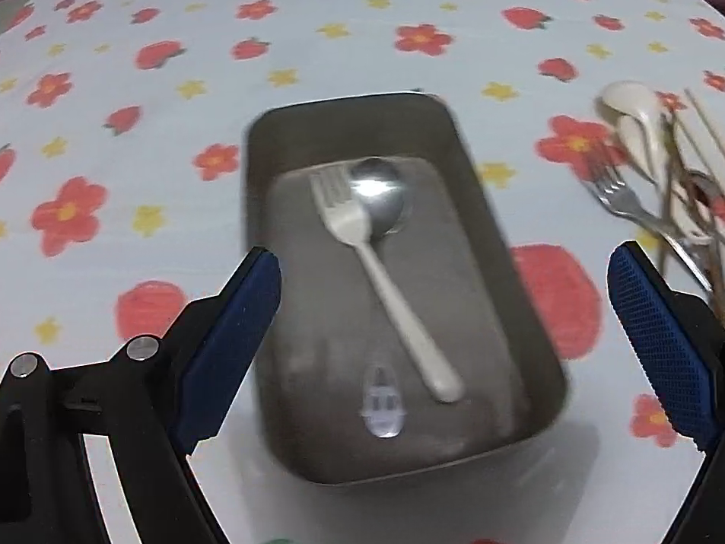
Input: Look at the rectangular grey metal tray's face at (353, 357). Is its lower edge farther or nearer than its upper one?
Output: Nearer
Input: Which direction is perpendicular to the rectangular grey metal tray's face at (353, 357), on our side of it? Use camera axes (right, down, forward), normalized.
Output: x=-0.03, y=-0.50, z=-0.87
